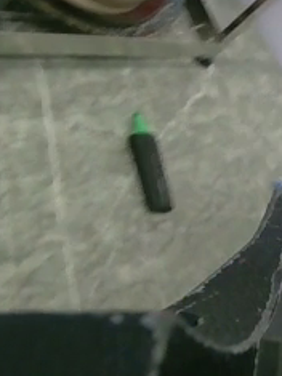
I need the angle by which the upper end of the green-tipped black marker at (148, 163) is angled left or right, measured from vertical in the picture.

Left by 15 deg.

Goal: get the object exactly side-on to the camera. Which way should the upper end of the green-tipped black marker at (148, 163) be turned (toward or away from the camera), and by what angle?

Turn it toward the camera by 23 deg.

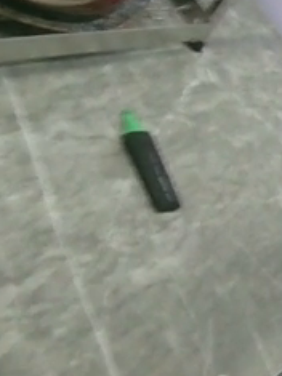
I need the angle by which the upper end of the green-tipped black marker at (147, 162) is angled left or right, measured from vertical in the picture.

Left by 25 deg.

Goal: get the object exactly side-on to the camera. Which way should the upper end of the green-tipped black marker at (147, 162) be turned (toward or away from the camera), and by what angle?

Turn it toward the camera by 26 deg.

